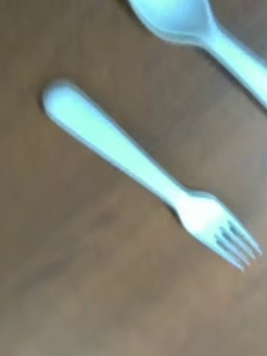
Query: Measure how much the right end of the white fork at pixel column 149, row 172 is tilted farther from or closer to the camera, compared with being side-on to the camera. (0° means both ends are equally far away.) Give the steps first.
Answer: Ends: right column 255, row 257; left column 46, row 89
Axis, left to right (right, down, forward): (0.76, 0.61, 0.22)
Result: 15 degrees farther.
